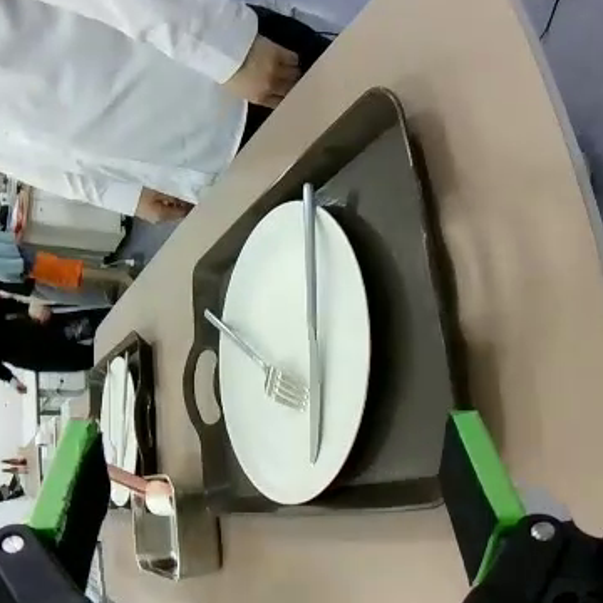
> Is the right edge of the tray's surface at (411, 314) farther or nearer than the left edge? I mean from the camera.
nearer
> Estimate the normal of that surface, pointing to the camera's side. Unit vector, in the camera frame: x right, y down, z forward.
x=-0.81, y=-0.09, z=-0.57
